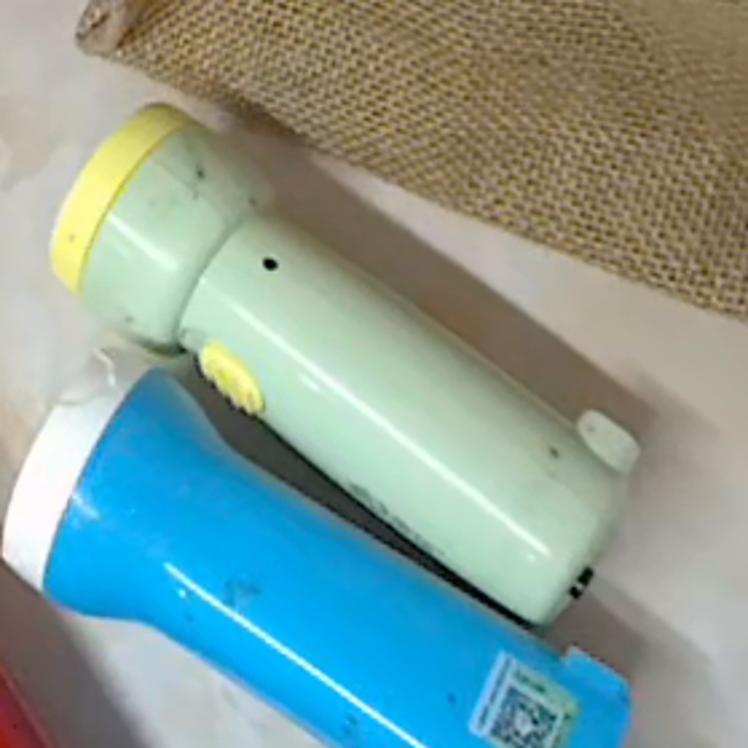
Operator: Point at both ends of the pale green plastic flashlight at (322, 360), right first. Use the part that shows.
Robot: (584, 576) and (86, 164)
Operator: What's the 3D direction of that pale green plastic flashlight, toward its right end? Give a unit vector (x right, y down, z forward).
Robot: x=0.79, y=0.59, z=-0.14
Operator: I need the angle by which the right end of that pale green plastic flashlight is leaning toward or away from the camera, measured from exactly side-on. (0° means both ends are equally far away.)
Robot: 10 deg toward
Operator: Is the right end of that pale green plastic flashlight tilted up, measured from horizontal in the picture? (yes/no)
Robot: no
